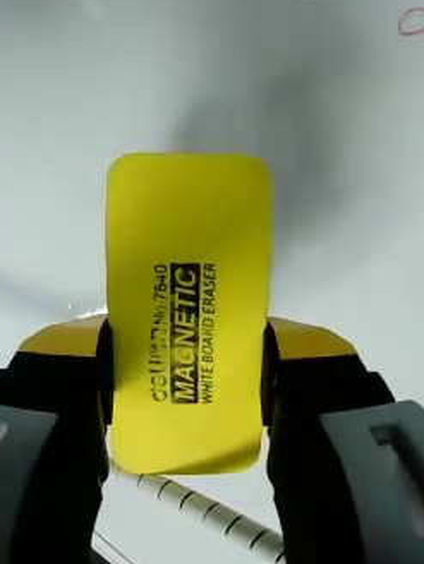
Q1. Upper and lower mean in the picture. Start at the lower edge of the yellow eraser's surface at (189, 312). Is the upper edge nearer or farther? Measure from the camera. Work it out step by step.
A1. Normal (right, down, forward): (0.05, 0.13, -0.99)
Result: Nearer

